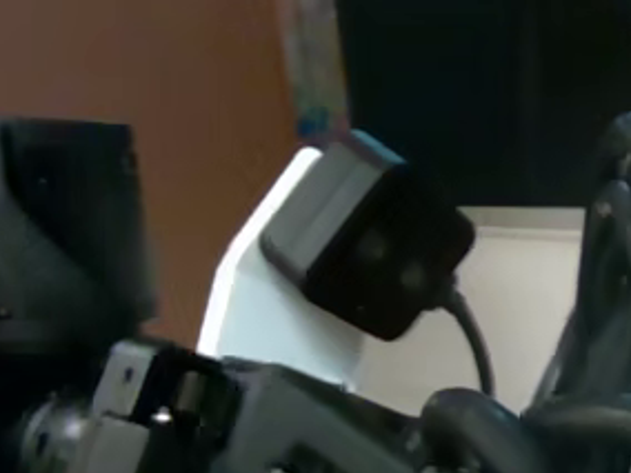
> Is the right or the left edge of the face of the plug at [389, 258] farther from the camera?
the right edge
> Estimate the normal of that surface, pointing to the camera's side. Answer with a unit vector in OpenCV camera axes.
[0.45, 0.36, -0.82]
